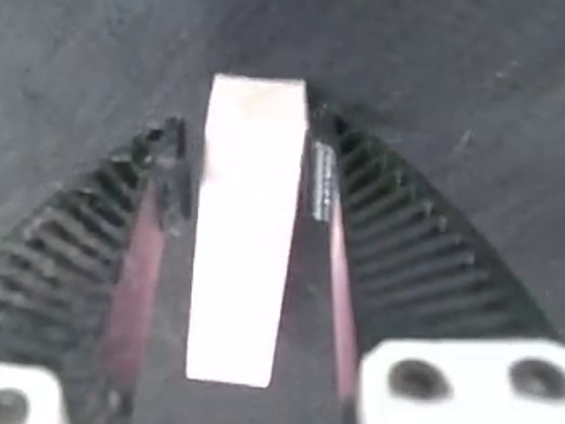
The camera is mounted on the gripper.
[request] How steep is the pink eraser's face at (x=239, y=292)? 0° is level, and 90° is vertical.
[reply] 2 degrees
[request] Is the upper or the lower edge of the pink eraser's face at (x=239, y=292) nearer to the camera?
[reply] the upper edge
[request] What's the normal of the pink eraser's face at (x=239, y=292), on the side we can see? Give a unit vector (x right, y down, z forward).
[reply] [-0.05, 0.64, -0.77]
